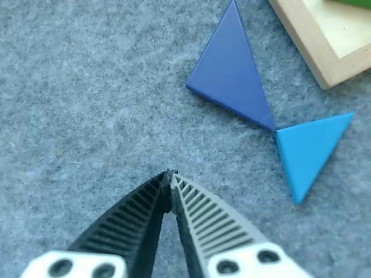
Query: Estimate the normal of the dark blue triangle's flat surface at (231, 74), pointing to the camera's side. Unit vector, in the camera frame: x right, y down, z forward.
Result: [-0.16, -0.06, -0.98]
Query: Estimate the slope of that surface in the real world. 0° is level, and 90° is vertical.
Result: 1 degree
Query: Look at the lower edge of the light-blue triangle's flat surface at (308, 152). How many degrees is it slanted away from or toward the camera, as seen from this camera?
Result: toward the camera by 2 degrees
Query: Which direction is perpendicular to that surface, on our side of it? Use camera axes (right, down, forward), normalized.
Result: [-0.17, -0.08, -0.98]
